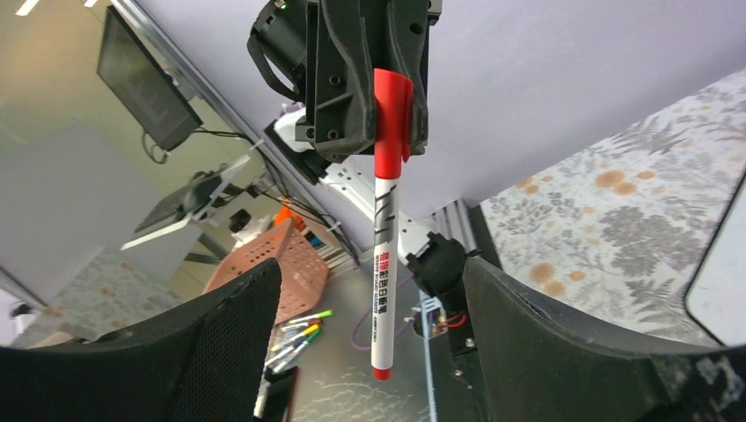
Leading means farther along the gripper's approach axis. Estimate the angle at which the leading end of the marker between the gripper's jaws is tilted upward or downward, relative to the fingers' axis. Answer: 58° up
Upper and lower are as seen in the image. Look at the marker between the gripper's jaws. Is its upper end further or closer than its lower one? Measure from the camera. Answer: Closer
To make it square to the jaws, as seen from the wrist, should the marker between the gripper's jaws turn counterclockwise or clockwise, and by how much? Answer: Turn it 3° CCW
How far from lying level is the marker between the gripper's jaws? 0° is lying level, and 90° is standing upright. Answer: 51°
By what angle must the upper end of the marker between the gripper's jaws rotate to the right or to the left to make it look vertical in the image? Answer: Turn it 2° left
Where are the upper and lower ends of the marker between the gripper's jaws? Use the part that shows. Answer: (393, 69) and (380, 380)
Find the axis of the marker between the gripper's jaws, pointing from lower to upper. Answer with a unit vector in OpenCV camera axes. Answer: (0.03, -0.96, -0.29)
